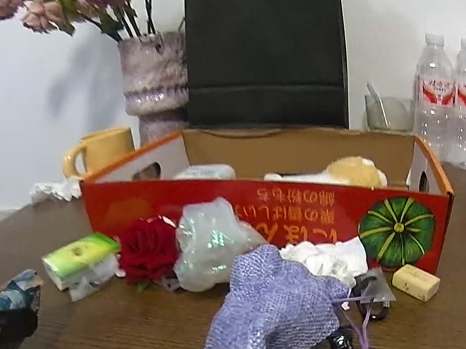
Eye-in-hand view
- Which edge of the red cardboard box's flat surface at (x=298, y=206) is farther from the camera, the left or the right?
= left
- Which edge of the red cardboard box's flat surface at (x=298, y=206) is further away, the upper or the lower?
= lower
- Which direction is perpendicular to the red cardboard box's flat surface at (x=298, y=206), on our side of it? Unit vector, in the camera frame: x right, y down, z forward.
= (-0.32, 0.33, -0.88)
